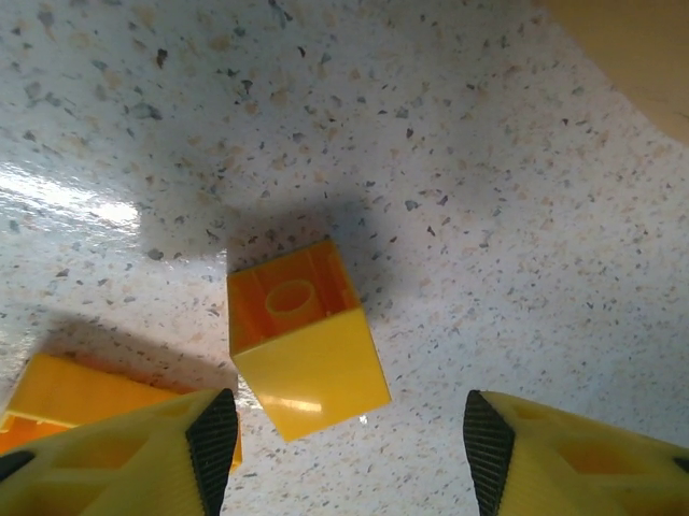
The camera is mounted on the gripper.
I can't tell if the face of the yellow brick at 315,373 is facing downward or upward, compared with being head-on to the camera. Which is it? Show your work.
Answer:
Normal (right, down, forward): x=0.24, y=0.52, z=-0.82
Result: Down
